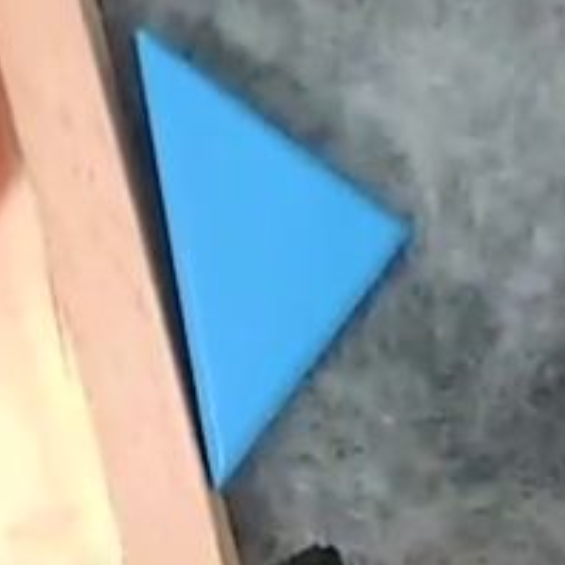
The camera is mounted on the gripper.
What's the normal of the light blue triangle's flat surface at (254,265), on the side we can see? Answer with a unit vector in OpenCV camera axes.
(-0.03, 0.04, -1.00)
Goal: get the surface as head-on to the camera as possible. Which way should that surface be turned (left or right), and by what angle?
turn it 3° right
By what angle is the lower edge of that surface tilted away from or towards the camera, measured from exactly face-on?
2° away
